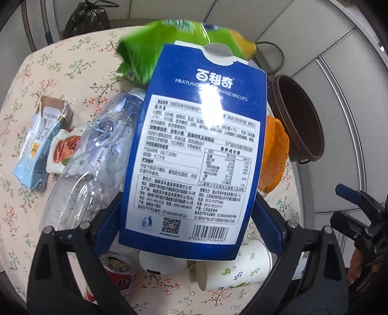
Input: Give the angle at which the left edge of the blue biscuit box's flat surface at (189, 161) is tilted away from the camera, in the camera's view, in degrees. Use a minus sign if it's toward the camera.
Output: -6
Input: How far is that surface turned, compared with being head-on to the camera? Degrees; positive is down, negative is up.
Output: 0
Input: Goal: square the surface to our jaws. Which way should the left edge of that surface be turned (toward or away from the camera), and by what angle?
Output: turn it away from the camera by 4°
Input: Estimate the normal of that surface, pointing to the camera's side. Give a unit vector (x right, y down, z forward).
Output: (0.13, -0.03, -0.99)
